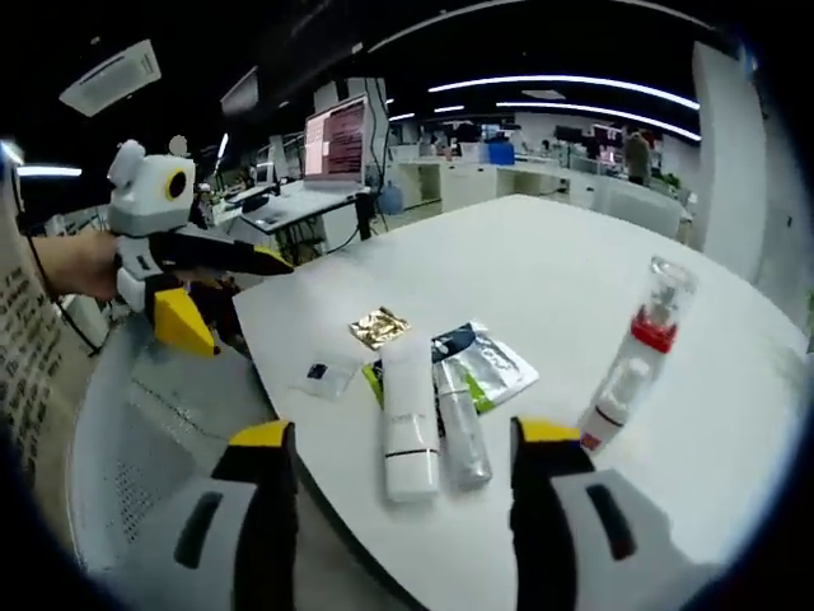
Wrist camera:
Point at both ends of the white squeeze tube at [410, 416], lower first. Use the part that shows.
[416, 500] and [403, 330]
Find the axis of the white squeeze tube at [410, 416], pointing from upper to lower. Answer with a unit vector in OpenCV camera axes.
(0.05, 0.48, -0.88)
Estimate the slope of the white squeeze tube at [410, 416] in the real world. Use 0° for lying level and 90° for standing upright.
5°
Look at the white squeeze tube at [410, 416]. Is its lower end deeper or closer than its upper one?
Closer
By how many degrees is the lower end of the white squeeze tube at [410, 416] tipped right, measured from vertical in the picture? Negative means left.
4
